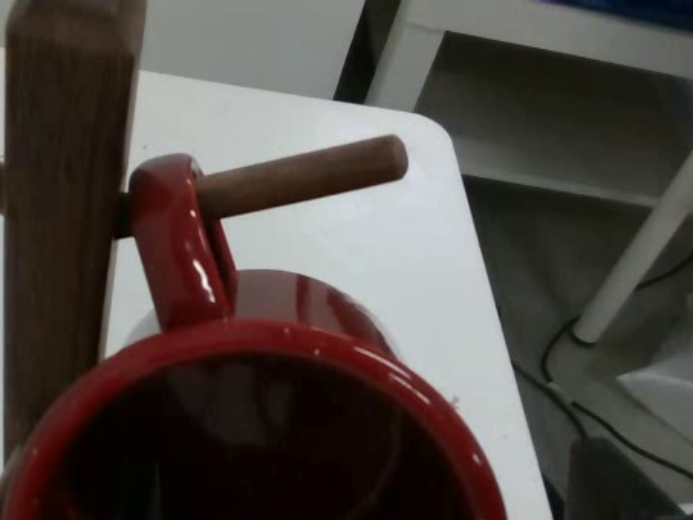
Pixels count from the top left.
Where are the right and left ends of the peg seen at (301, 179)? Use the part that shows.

(407, 153) and (199, 203)

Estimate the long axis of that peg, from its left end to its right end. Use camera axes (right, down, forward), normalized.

x=0.98, y=-0.20, z=-0.05

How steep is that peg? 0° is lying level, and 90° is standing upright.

28 degrees

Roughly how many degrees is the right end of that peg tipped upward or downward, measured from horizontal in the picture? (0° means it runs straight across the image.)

13 degrees upward

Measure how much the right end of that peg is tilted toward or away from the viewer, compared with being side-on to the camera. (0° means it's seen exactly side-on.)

4 degrees toward the viewer

